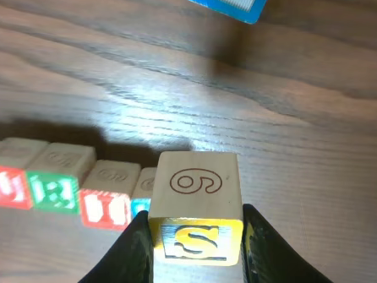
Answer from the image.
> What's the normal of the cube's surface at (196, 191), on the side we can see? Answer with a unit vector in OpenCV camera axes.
x=-0.03, y=-0.78, z=-0.62
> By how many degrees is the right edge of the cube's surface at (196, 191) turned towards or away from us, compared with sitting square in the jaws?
2 degrees towards us
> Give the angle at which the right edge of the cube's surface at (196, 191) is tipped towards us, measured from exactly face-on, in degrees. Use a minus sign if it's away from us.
1
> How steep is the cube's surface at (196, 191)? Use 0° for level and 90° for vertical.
83 degrees
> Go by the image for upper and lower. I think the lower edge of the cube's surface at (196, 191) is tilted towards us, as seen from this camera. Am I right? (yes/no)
Yes
